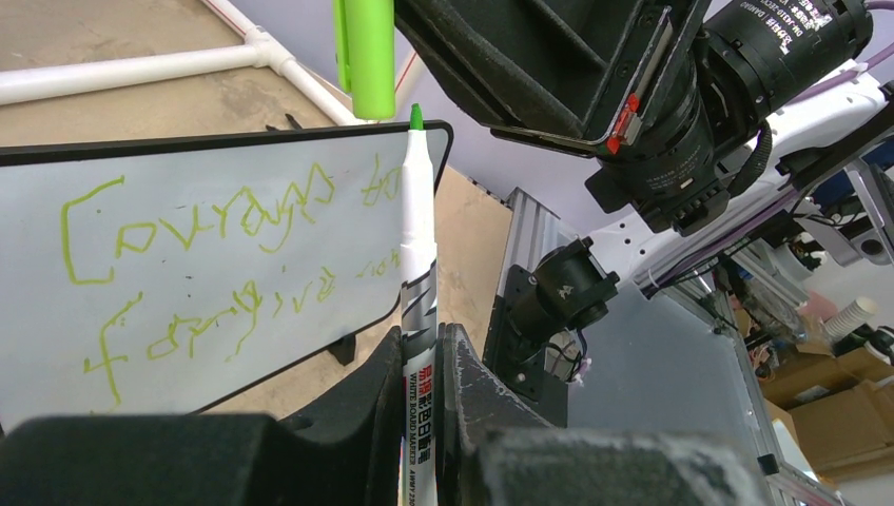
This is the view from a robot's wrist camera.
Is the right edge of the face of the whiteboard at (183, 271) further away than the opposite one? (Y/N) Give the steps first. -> Normal (right, down, forward): [0.71, 0.56, -0.42]
Result: Y
